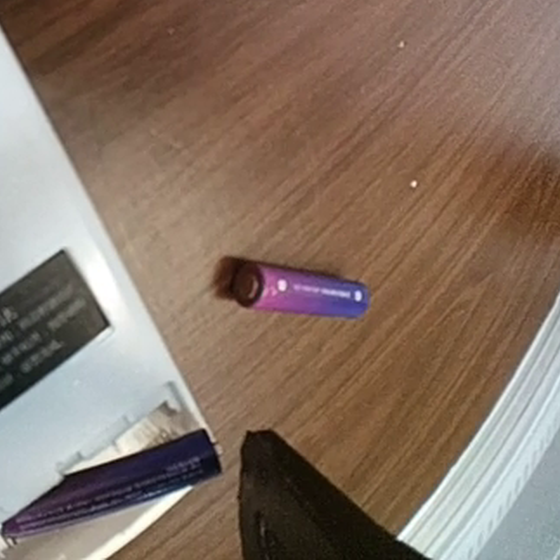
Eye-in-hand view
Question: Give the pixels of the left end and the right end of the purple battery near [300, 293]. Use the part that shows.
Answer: [232, 282] and [369, 304]

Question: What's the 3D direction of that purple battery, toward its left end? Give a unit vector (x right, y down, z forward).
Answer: x=-0.68, y=-0.13, z=-0.72

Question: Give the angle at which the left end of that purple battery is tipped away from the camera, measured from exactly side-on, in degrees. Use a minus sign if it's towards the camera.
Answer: -49

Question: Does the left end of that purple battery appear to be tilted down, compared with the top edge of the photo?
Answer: no

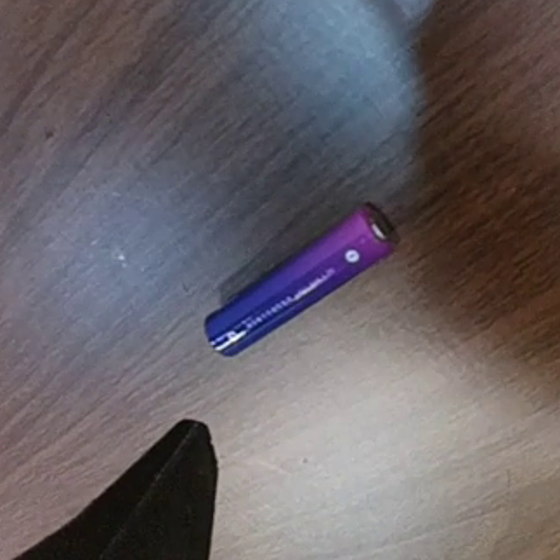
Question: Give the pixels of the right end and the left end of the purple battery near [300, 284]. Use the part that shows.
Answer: [390, 223] and [210, 342]

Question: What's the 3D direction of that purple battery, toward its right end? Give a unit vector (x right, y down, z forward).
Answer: x=0.72, y=-0.49, z=-0.49

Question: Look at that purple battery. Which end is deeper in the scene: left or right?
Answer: left

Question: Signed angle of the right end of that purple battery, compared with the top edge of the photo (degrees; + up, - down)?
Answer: 33

